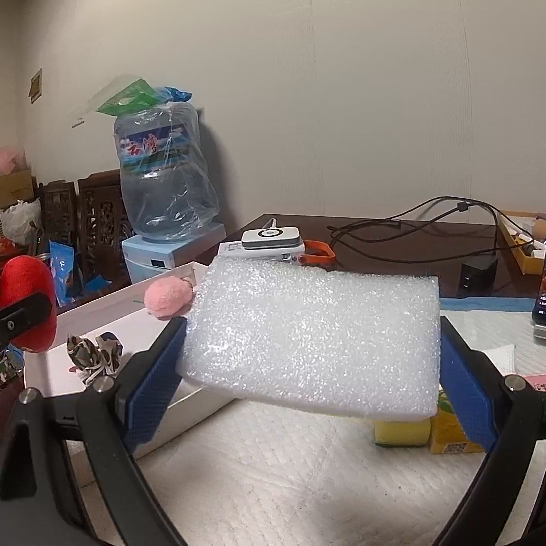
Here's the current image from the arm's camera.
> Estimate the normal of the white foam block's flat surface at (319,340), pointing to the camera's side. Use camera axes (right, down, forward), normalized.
x=-0.15, y=-0.49, z=-0.86
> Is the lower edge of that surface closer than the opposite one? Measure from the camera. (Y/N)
Y
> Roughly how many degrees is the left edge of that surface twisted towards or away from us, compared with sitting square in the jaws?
3 deg away from us
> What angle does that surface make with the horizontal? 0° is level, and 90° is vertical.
34 deg
